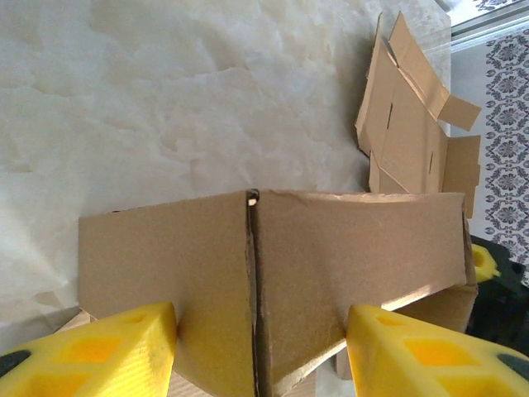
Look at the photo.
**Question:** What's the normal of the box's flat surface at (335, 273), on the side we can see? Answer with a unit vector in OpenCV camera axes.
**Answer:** x=0.68, y=-0.08, z=-0.73

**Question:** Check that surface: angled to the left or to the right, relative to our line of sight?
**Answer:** Right

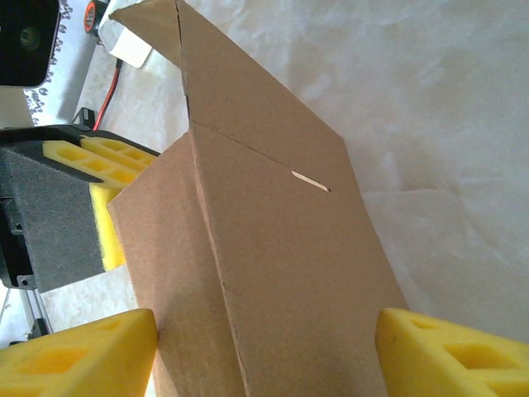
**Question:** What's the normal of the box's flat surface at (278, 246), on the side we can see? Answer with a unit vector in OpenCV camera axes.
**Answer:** x=0.78, y=-0.39, z=-0.49

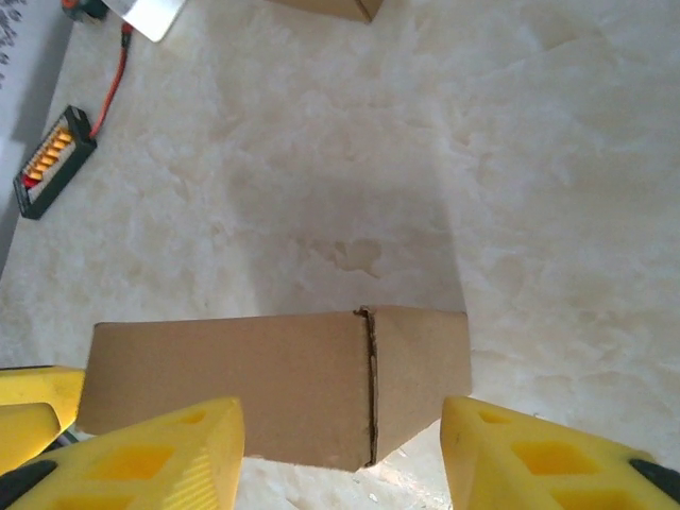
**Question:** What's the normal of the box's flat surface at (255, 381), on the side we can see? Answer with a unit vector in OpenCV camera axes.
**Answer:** x=-0.47, y=-0.25, z=-0.85

